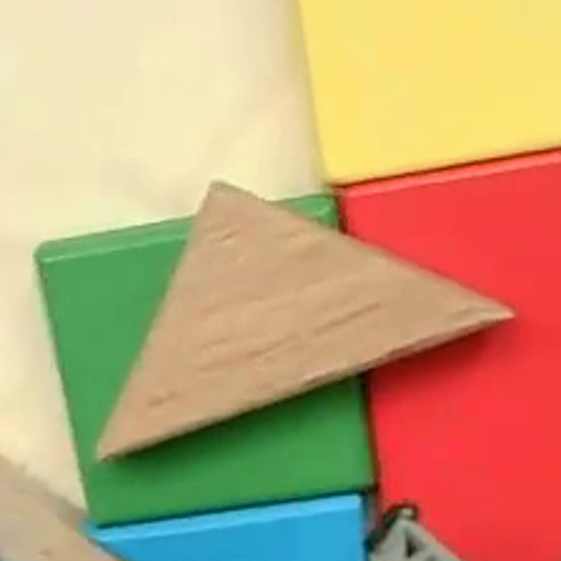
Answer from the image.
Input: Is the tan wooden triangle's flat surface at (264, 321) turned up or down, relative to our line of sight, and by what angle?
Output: 11° down
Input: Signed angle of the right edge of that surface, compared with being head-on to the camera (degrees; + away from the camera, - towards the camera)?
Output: 2
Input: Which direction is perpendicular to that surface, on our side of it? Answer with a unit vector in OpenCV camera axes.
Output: x=0.05, y=0.15, z=-0.99
